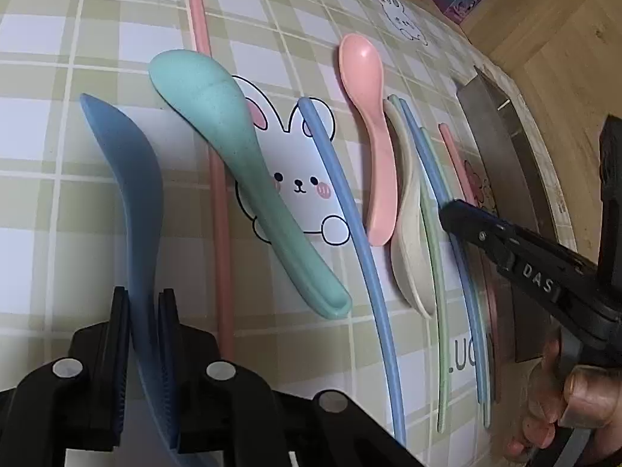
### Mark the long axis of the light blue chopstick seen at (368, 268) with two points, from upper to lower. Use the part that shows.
(302, 97) and (401, 447)

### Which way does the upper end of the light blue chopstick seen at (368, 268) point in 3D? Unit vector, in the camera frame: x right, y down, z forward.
x=-0.32, y=-0.94, z=0.13

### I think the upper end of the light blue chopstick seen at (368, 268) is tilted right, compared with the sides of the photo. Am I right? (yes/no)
No

